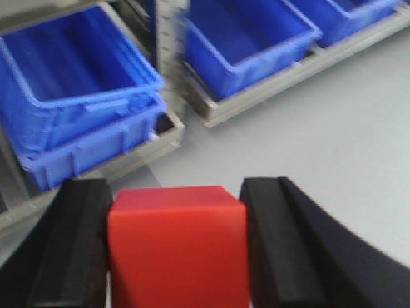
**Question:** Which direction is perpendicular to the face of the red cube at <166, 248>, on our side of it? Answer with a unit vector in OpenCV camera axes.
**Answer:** (0.06, 0.27, -0.96)

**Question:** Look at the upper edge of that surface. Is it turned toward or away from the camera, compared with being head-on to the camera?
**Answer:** toward

